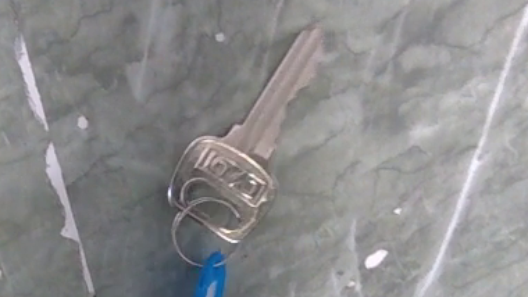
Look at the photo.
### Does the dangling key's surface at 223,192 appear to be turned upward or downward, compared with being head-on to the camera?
Downward

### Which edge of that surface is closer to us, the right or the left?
The left edge

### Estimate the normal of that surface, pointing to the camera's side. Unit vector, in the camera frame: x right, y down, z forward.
[0.29, 0.20, -0.93]

